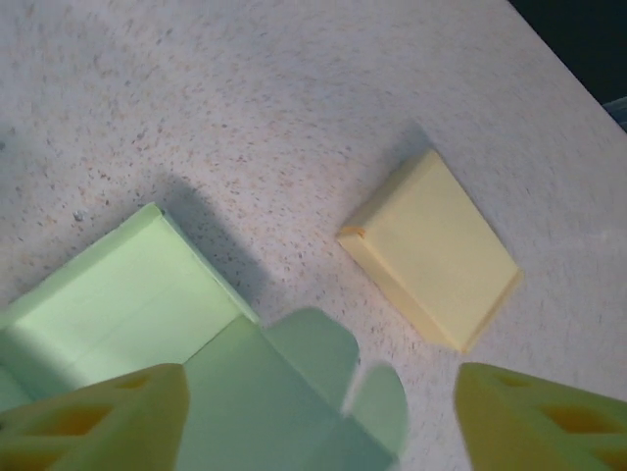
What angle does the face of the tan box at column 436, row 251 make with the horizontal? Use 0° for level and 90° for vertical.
1°

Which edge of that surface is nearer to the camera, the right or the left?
the left edge

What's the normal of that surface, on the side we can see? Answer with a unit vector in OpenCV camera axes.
[0.35, -0.01, -0.94]

